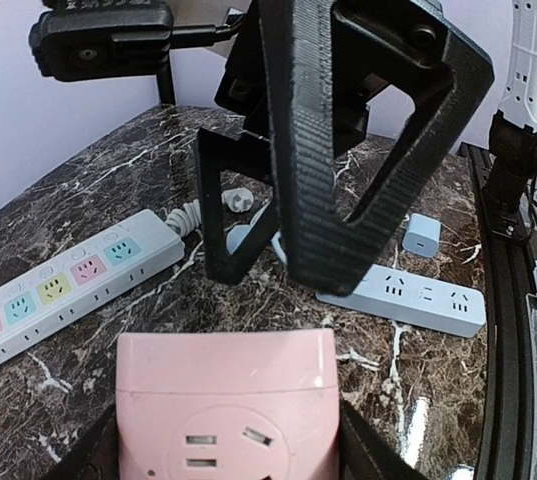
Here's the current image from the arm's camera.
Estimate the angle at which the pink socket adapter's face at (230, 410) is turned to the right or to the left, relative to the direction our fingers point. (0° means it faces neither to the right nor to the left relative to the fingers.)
2° to the right
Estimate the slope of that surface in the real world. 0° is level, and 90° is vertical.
27°
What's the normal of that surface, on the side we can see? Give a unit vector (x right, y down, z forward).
x=0.12, y=-0.36, z=-0.92
